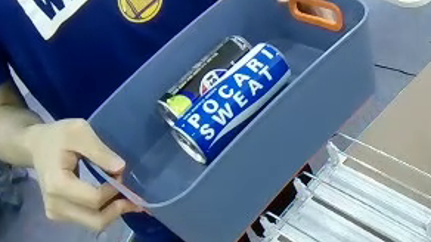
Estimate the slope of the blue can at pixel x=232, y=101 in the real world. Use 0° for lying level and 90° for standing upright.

3°

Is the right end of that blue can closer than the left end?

No

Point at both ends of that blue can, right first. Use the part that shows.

x=282, y=53 and x=185, y=150

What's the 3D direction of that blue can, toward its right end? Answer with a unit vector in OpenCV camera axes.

x=0.69, y=-0.70, z=0.21

